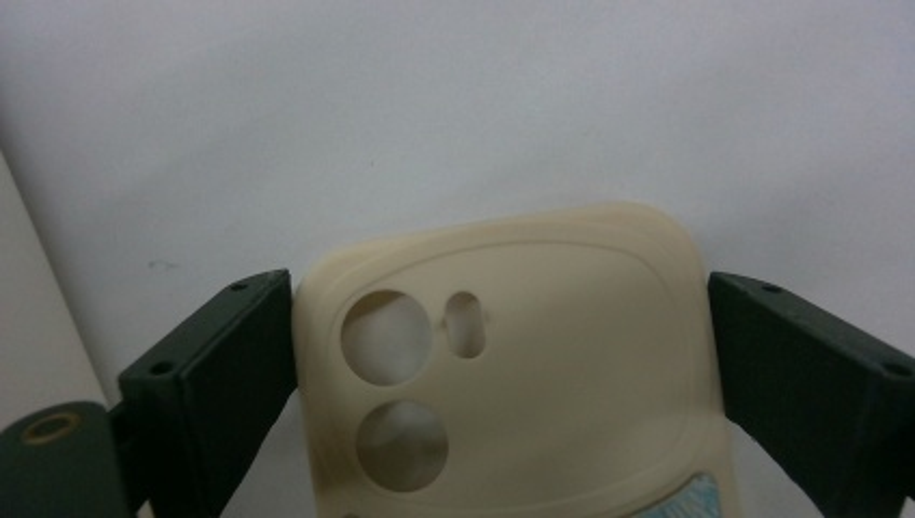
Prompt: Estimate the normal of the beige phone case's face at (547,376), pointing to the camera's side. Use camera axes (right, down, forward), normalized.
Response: x=-0.04, y=0.02, z=-1.00

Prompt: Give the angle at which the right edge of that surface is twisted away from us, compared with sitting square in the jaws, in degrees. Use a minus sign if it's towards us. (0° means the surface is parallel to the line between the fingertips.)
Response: -2

